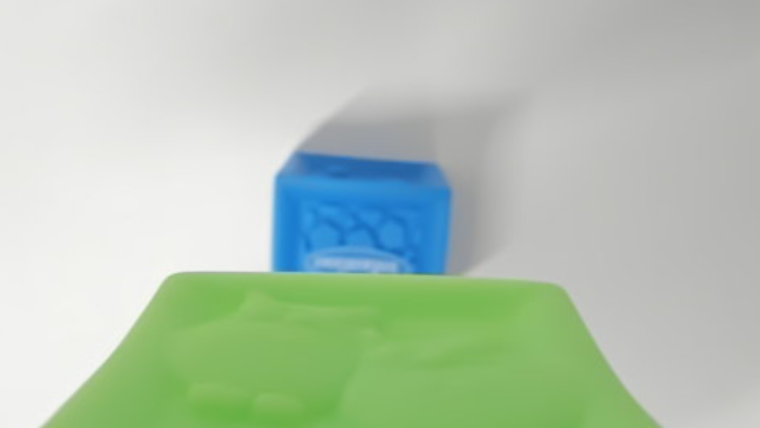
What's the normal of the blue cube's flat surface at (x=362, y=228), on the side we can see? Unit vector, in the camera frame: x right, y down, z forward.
(-0.01, 0.20, -0.98)

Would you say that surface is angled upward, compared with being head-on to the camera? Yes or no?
No.

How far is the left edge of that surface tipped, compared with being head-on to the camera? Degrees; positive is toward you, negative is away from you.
-2

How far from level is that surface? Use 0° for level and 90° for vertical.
1 deg.

